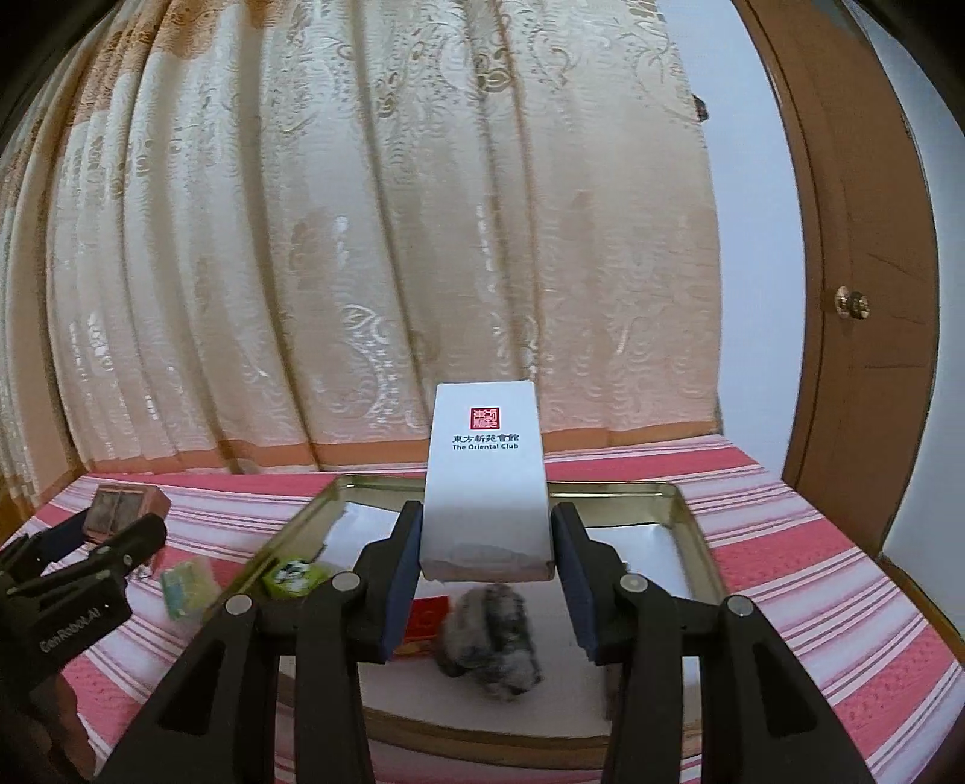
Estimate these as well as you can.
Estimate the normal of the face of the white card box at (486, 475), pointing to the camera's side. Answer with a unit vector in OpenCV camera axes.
x=-0.10, y=-0.68, z=-0.72

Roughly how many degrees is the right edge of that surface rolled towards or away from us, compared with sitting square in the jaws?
5 degrees towards us

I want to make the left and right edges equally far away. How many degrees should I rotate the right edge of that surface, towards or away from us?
Turn it 6 degrees away from us

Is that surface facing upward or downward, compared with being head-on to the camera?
Upward

